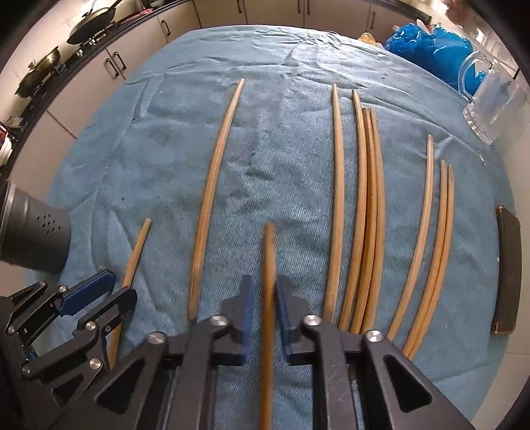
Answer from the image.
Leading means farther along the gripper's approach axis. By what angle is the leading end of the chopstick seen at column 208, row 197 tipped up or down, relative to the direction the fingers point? Up by 59 degrees
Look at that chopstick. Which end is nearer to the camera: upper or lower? The lower end
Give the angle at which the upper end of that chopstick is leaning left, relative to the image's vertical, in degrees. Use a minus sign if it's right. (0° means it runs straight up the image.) -12
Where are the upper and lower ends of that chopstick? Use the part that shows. column 241, row 78 and column 191, row 321
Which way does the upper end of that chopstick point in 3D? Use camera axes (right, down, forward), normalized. [0.09, -0.93, 0.35]
